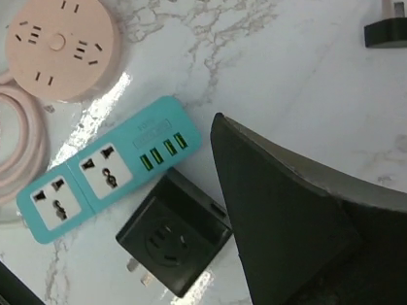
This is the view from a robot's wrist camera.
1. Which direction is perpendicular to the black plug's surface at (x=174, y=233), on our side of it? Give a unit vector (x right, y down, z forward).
(0.00, 0.06, -1.00)
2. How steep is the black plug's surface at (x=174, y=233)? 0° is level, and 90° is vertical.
0 degrees
